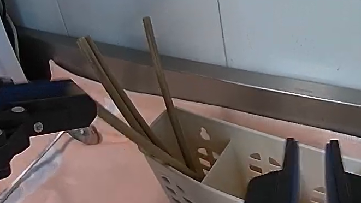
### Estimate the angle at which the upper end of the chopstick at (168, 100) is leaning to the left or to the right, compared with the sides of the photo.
18 degrees to the left

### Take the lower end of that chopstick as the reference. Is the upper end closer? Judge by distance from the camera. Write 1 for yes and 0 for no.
1

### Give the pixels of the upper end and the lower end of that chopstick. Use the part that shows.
(144, 16) and (197, 181)

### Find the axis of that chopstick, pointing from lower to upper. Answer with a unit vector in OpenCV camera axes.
(-0.29, -0.93, -0.22)

